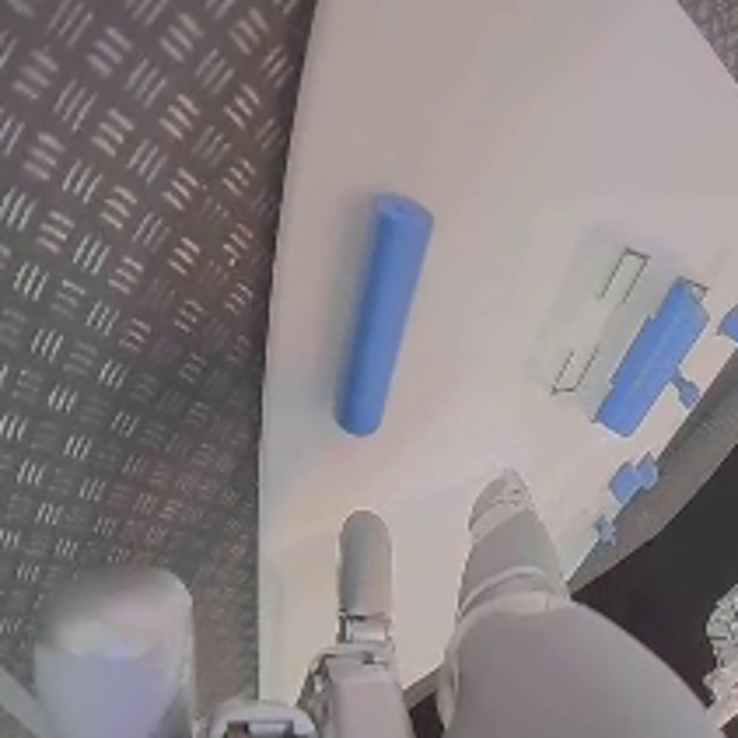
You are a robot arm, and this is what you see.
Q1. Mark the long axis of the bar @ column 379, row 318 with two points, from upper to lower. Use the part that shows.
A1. column 407, row 198 and column 356, row 435

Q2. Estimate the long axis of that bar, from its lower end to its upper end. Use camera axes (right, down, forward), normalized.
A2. (0.19, -0.81, -0.55)

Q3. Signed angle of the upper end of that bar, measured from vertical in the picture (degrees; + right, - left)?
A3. 12

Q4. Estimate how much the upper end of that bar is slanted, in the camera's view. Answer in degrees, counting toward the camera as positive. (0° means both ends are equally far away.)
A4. 29

